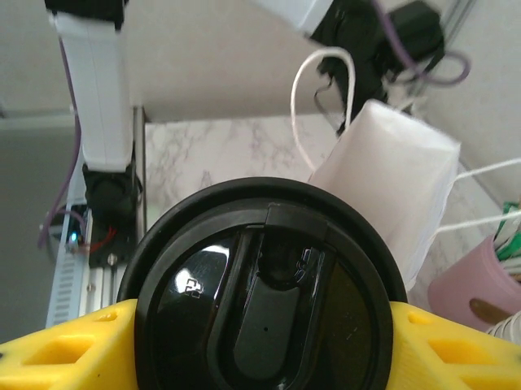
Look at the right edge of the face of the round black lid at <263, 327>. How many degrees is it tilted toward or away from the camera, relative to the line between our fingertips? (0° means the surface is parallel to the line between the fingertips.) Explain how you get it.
Normal (right, down, forward): [0.00, -0.17, -0.98]
Line between the fingertips: [1.00, 0.00, -0.01]
Result: 0°
